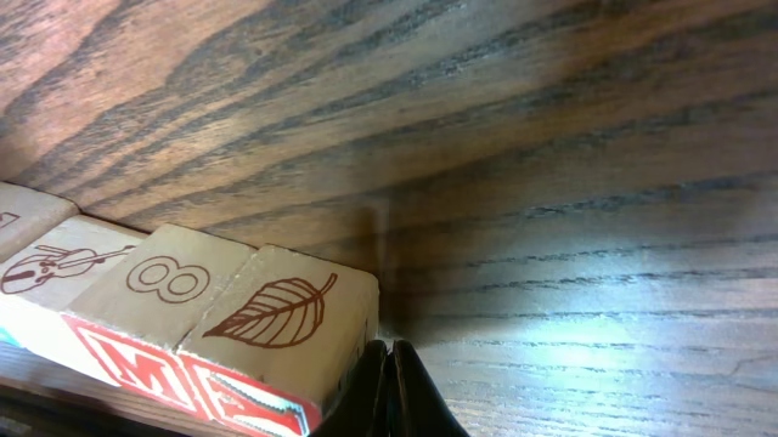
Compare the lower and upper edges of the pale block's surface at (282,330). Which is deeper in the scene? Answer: The upper edge
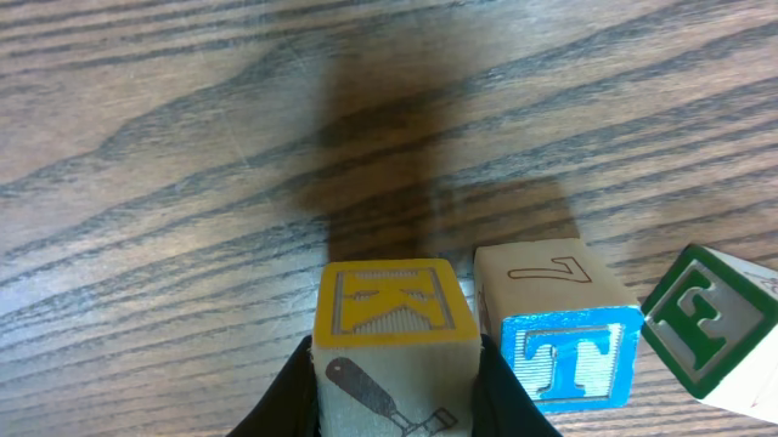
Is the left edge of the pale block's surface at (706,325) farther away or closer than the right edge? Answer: Farther away
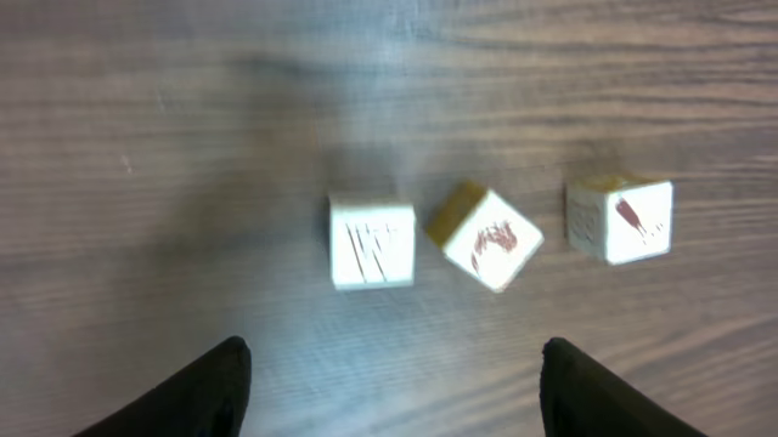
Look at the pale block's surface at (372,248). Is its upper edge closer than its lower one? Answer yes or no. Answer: Yes
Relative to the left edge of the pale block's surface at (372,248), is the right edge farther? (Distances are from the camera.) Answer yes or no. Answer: Yes
